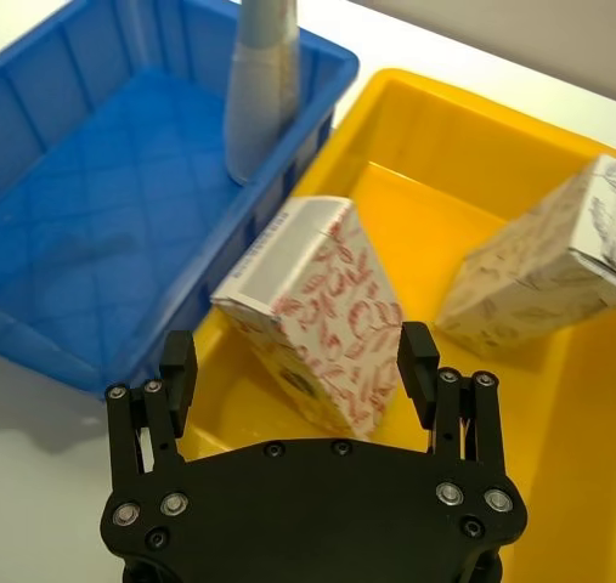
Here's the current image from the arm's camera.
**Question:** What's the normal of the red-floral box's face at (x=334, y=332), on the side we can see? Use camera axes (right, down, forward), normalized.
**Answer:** [0.76, 0.10, -0.65]

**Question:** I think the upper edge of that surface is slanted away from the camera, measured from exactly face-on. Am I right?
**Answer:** nope

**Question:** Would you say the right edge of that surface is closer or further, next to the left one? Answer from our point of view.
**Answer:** further

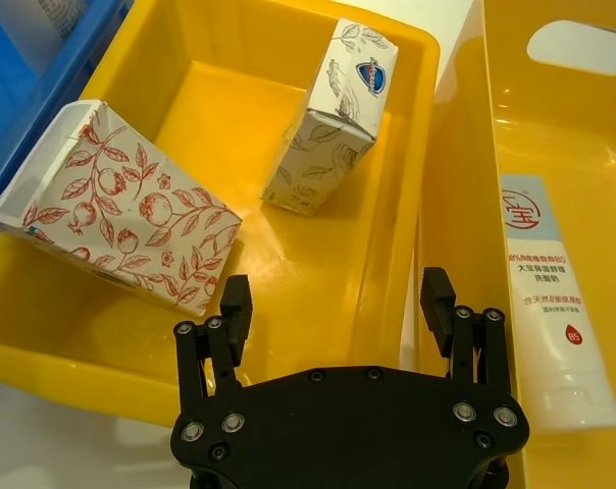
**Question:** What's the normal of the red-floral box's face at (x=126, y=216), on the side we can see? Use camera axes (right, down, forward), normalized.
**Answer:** [0.83, 0.02, -0.56]

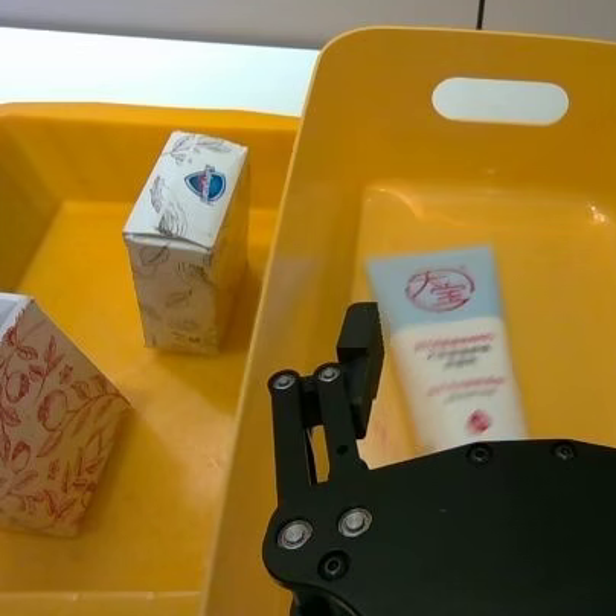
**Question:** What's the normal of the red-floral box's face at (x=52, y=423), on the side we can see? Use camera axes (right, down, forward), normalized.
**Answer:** [0.97, 0.10, -0.20]

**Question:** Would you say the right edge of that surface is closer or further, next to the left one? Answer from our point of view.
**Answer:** further

